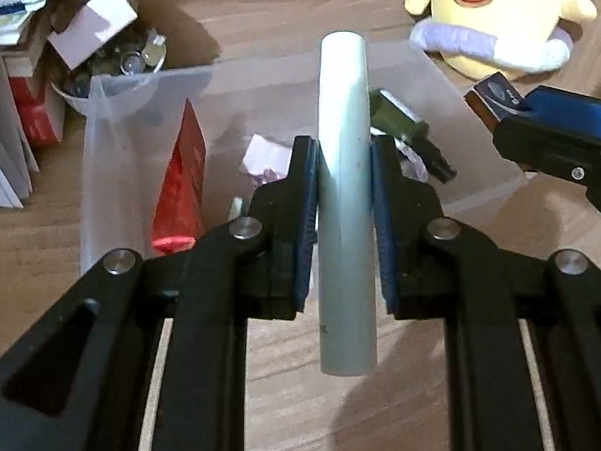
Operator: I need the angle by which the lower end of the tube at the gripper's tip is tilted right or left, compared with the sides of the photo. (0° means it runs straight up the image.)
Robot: 2 deg right.
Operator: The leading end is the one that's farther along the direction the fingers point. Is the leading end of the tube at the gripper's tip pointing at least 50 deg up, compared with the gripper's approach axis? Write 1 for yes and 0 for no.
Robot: 0
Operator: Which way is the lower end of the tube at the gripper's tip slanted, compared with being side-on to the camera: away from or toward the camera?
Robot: Toward the camera.
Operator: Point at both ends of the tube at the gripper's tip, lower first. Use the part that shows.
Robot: (x=351, y=375) and (x=340, y=32)
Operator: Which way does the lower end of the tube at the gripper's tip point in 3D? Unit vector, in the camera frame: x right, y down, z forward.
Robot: [-0.01, 0.99, -0.13]
